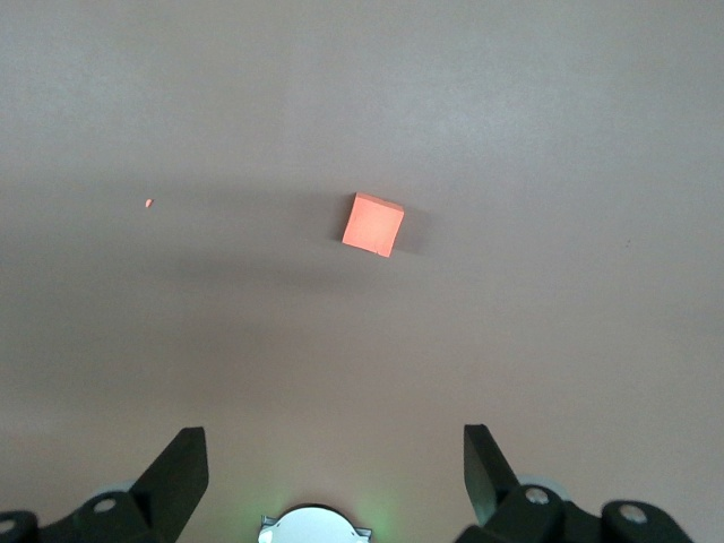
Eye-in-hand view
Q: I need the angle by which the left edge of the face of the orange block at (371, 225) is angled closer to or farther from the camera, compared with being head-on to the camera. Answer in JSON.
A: {"direction": "farther", "degrees": 5}
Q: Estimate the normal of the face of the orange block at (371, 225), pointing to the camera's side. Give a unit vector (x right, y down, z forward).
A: (-0.11, 0.21, -0.97)
